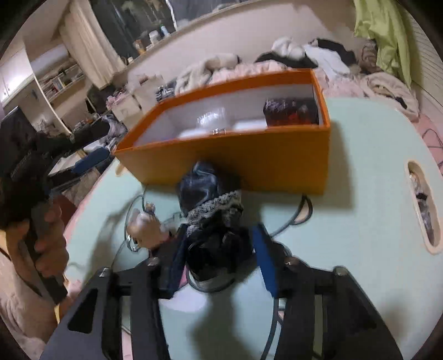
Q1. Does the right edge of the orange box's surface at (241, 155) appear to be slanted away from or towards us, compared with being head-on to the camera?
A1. towards

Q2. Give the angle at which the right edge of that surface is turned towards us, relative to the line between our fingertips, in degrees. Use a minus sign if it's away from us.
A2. 18

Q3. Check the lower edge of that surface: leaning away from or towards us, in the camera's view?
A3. away

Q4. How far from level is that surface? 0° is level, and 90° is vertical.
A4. 87 degrees

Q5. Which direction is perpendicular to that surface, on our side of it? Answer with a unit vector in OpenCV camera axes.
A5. [-0.30, 0.80, -0.52]

